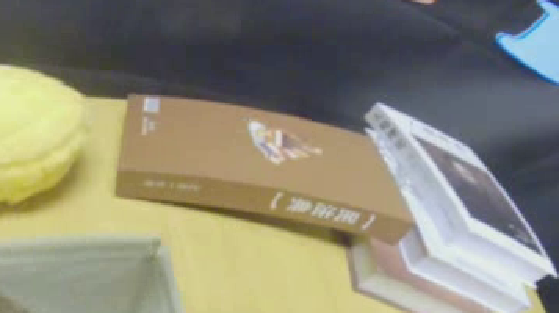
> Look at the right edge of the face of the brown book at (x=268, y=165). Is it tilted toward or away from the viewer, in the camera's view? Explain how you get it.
Normal (right, down, forward): (0.33, -0.79, -0.52)
Result: Away from the viewer.
